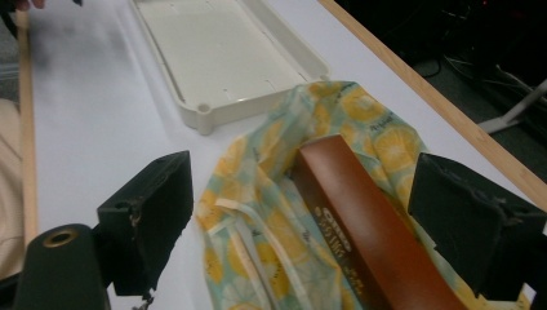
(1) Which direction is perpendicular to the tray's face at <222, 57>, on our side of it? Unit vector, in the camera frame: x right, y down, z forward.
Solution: x=0.15, y=-0.58, z=-0.80
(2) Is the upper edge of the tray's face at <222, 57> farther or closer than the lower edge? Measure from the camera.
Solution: Farther
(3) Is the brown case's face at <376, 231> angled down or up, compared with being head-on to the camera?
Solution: Up
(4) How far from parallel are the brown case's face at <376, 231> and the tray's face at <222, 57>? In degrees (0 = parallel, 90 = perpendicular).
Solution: 3°
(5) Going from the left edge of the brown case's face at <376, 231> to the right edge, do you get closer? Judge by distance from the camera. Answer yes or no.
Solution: No
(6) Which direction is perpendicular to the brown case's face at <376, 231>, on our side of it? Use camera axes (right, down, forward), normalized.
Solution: x=0.11, y=-0.58, z=-0.81
